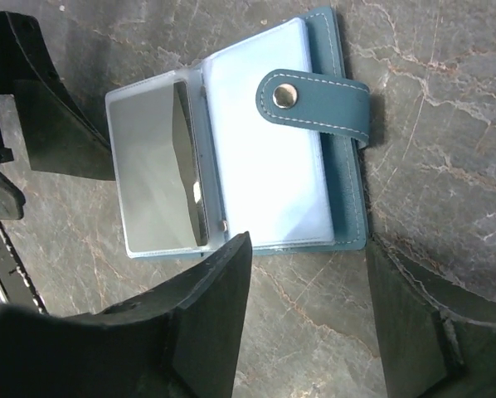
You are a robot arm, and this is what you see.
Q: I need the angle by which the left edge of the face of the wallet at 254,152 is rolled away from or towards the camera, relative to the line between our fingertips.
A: Away from the camera by 23°.
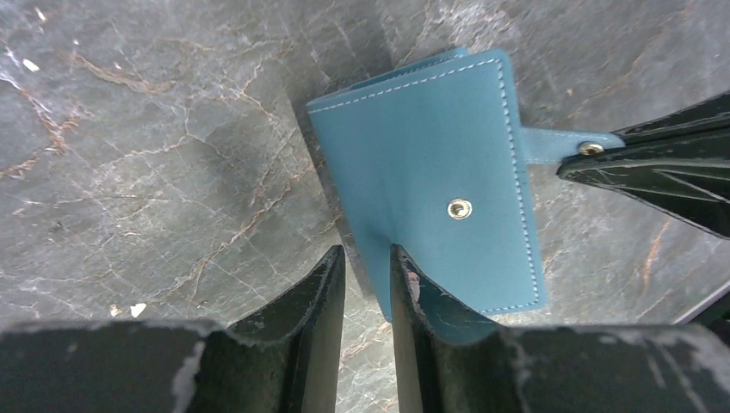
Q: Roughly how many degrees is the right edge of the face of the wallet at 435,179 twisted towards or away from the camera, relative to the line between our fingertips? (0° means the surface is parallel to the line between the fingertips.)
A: Towards the camera by 11°.
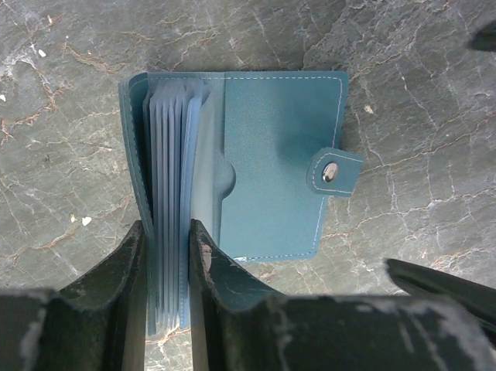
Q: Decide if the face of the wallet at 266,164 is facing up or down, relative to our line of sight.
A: Down.
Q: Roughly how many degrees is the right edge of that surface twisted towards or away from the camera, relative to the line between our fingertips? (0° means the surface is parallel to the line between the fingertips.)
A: Away from the camera by 1°.
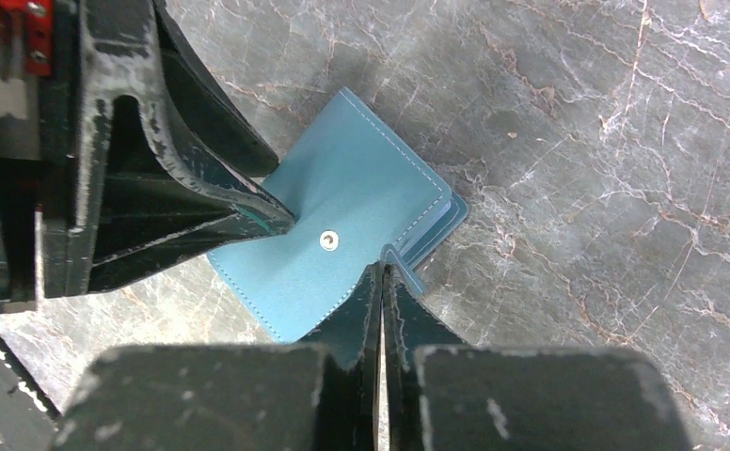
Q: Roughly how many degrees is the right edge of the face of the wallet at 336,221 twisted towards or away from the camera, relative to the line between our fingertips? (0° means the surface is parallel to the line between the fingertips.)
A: Towards the camera by 18°.
